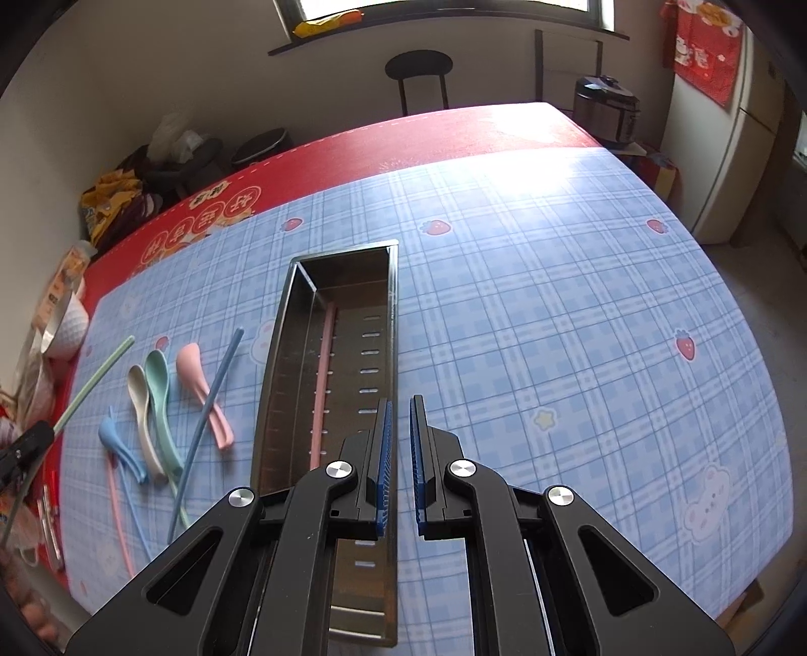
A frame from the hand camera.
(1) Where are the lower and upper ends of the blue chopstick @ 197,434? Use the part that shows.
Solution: 168,544 and 241,327
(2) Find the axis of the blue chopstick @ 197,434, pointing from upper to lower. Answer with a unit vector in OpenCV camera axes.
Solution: (-0.29, 0.87, -0.39)
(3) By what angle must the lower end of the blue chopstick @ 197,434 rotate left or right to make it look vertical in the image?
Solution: Turn it right by 19 degrees
